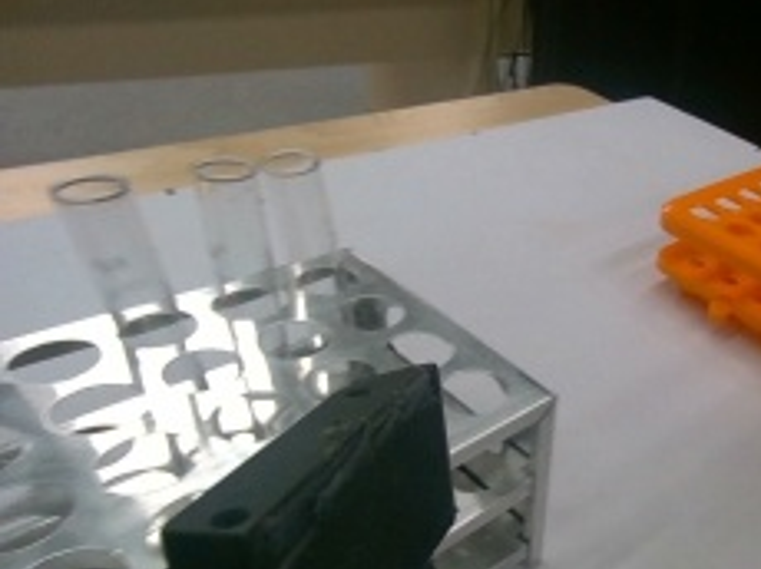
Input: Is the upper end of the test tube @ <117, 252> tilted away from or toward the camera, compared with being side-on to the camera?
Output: toward the camera
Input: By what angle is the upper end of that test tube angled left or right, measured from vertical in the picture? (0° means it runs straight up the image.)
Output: left by 24 deg
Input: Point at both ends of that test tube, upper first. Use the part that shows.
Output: <83, 177> and <149, 322>
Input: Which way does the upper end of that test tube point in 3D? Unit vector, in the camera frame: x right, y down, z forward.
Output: [-0.10, -0.81, -0.58]
